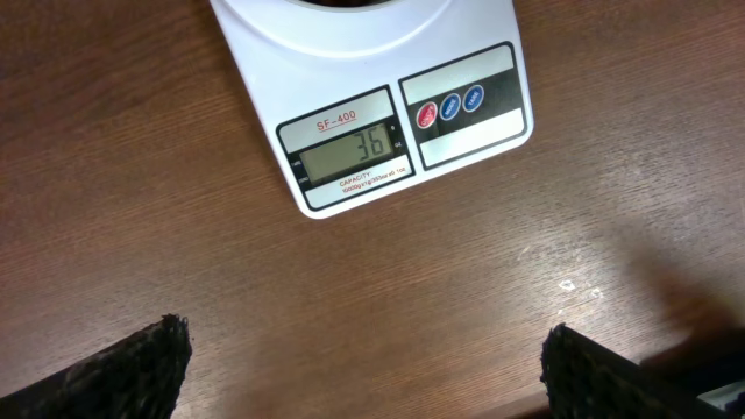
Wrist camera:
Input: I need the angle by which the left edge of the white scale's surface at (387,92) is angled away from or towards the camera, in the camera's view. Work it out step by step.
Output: Normal (right, down, forward): x=0.14, y=0.35, z=-0.93
Result: towards the camera by 10 degrees
